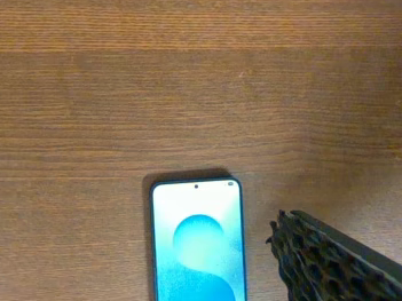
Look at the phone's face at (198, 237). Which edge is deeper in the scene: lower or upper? The lower edge
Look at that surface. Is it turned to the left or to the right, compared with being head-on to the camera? To the right
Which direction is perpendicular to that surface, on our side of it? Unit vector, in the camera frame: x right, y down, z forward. [0.30, 0.13, -0.95]
